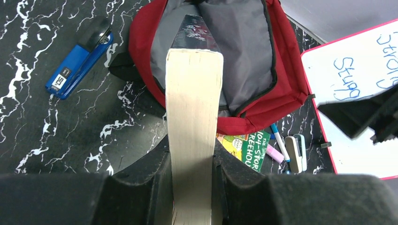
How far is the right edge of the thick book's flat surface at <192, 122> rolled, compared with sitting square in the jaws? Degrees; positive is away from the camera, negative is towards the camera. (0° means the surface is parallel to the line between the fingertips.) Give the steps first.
Normal (right, down, forward): [0.01, 0.41, -0.91]
Line between the fingertips: [1.00, 0.00, 0.02]
Result: 0
